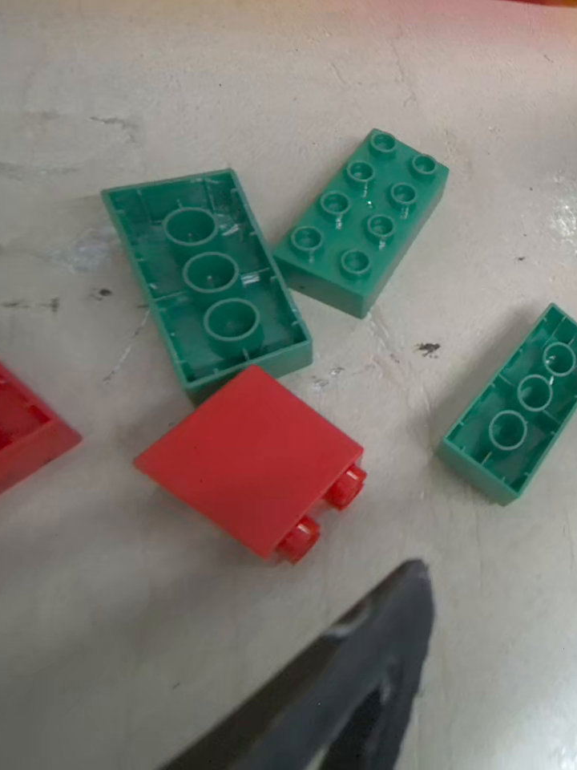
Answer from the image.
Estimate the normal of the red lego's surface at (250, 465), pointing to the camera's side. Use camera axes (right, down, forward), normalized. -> (-0.05, -0.31, -0.95)
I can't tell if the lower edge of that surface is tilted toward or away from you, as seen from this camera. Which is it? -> toward me
